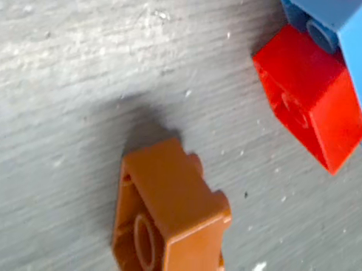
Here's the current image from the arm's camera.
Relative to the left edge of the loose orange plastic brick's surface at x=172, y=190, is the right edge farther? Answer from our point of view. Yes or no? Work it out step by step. Normal (right, down, forward): (0.10, -0.80, -0.59)
Result: Yes
